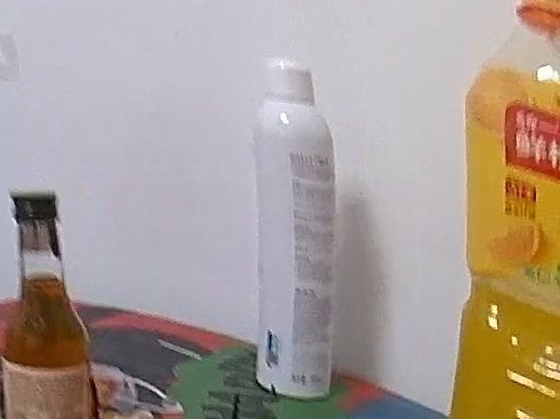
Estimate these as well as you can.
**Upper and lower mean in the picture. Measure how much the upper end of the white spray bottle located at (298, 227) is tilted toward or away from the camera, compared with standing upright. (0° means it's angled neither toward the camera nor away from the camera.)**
1° away.

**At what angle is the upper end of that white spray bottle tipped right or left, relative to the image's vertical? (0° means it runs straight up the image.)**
1° left.

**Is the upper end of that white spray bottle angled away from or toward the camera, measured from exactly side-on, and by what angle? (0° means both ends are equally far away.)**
7° toward.

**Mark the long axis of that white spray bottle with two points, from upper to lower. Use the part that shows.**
(285, 59) and (293, 396)

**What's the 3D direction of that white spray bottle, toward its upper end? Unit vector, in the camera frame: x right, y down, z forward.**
x=0.05, y=-0.99, z=-0.10

